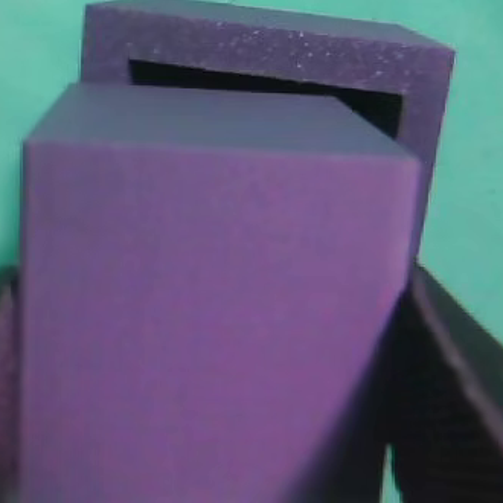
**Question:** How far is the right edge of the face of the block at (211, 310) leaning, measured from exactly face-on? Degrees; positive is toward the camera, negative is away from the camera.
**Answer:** -4

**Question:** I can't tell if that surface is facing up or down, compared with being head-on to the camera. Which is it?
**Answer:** Down

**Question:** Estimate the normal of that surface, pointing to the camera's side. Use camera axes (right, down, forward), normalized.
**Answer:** [0.12, 0.37, -0.92]

